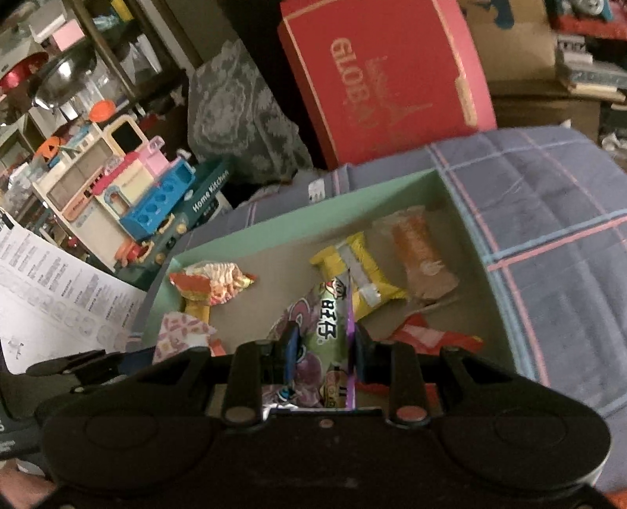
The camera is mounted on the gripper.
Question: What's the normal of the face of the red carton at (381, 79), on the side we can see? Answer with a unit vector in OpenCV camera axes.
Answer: [-0.33, 0.52, -0.79]

